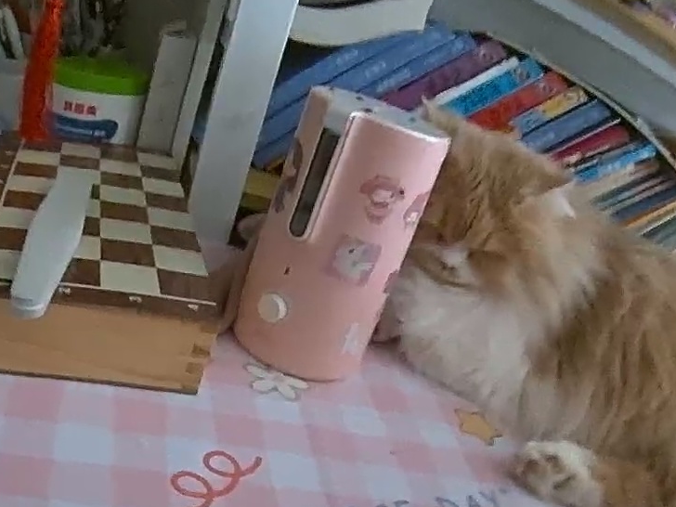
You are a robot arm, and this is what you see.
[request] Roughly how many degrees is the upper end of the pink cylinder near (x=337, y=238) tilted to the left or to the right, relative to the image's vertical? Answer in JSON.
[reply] {"direction": "right", "degrees": 21}
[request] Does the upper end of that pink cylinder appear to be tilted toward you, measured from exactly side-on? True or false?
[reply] true
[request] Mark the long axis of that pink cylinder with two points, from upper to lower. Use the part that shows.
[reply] (x=389, y=105) and (x=284, y=371)
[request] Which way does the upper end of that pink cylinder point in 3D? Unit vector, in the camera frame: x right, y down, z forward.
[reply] [0.35, -0.87, -0.34]
